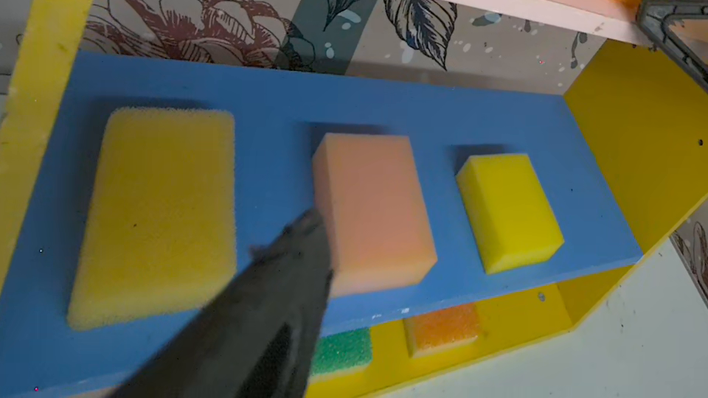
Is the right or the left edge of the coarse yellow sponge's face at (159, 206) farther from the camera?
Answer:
right
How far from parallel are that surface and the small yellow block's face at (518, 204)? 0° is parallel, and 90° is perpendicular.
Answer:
0 deg
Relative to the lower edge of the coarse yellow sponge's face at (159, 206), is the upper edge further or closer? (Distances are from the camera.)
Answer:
further
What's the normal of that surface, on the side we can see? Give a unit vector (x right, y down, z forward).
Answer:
(0.35, -0.51, -0.79)
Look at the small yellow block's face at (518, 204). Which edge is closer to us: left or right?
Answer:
left
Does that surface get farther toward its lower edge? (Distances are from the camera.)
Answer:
nope
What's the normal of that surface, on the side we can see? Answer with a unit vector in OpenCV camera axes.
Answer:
(0.35, -0.51, -0.79)
